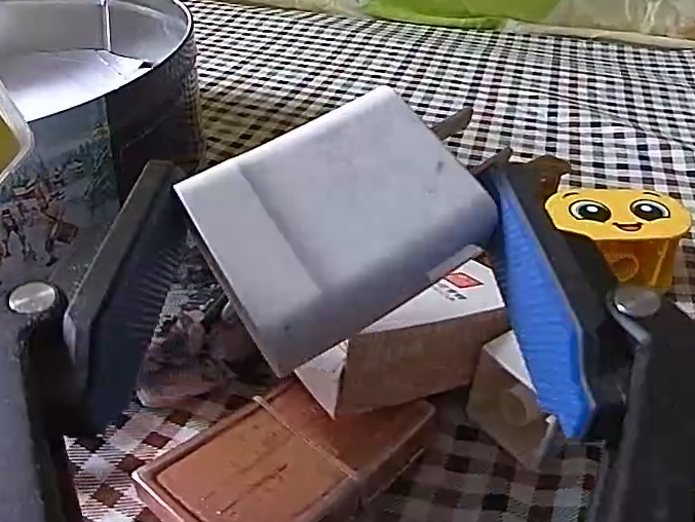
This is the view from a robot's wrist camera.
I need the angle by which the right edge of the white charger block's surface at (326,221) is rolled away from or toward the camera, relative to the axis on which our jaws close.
away by 1°

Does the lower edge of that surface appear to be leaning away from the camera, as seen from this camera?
no

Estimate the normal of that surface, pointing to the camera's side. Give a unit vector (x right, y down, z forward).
[0.05, -0.38, -0.92]

